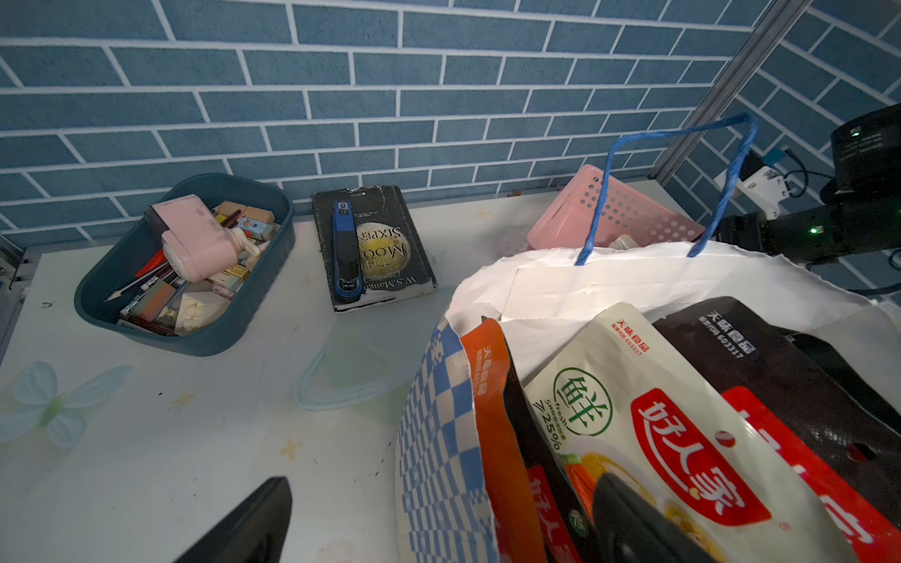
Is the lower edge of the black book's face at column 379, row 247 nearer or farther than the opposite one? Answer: Nearer
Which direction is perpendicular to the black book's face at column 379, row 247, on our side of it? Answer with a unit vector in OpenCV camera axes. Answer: [0.18, -0.57, -0.80]
